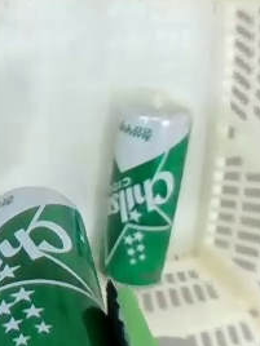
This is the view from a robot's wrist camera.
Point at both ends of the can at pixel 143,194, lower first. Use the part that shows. 126,284 and 157,103
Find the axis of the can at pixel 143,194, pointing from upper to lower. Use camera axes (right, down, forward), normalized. x=-0.15, y=0.94, z=0.30
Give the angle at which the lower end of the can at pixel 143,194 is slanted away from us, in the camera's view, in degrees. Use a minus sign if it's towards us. 21
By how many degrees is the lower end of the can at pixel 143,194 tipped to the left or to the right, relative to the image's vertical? 10° left
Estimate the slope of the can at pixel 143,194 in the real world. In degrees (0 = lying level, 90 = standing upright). 2°
